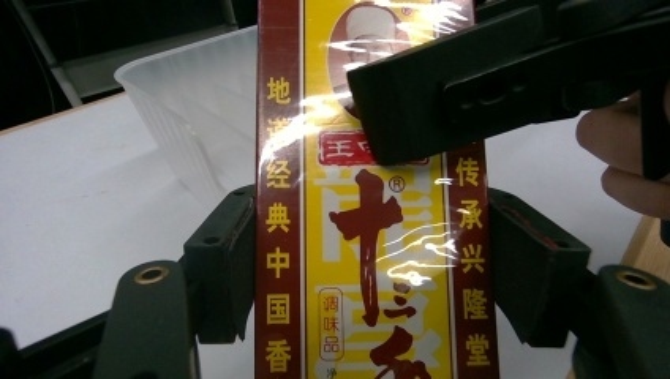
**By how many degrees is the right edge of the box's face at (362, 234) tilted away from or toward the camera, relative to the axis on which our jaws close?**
away from the camera by 2°

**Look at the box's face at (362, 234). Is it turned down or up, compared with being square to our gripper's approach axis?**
up

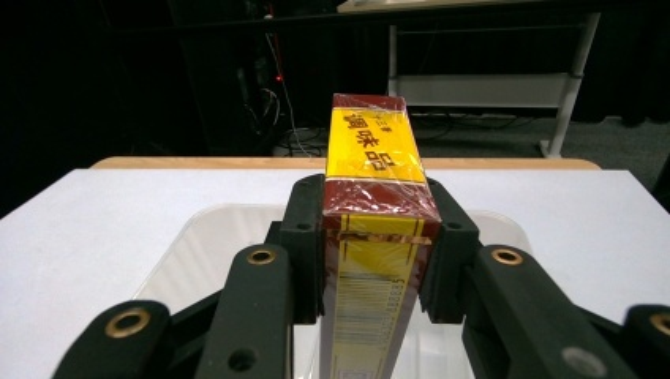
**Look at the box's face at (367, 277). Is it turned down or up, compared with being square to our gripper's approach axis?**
down

